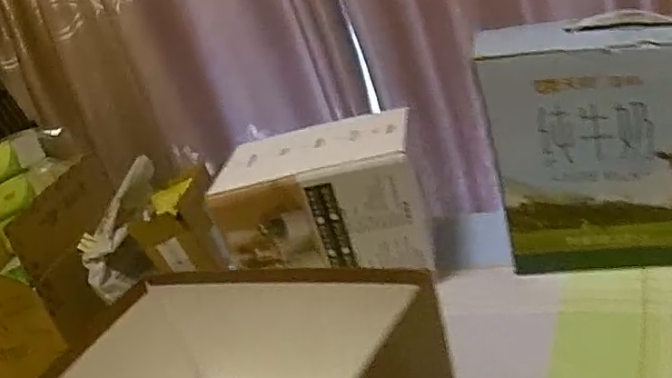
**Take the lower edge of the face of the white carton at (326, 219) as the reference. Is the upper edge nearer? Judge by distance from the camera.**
Yes

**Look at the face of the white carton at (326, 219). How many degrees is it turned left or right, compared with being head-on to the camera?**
8° left

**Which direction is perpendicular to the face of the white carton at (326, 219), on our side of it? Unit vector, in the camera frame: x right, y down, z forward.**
(-0.12, 0.39, -0.91)

